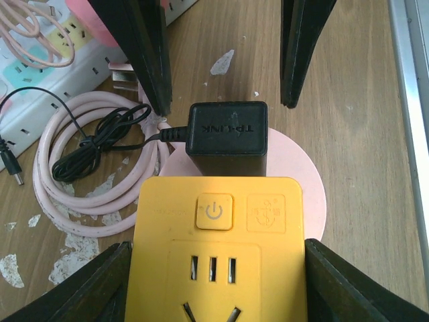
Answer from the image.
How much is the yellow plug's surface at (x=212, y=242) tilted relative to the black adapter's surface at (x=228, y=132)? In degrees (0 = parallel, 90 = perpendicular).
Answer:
1 degree
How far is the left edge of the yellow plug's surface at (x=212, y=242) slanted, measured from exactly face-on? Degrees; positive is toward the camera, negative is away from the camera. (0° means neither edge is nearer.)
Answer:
-8
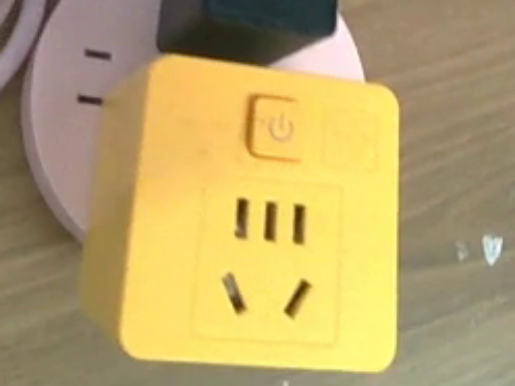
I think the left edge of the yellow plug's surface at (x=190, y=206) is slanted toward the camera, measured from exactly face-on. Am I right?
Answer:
yes
